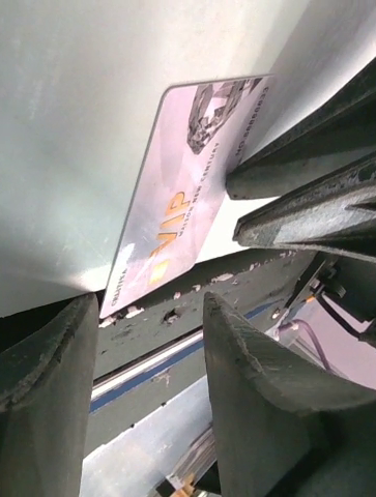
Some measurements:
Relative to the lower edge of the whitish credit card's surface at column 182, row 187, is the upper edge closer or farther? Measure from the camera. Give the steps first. Normal (right, down, forward): [0.71, 0.61, -0.36]
Result: closer
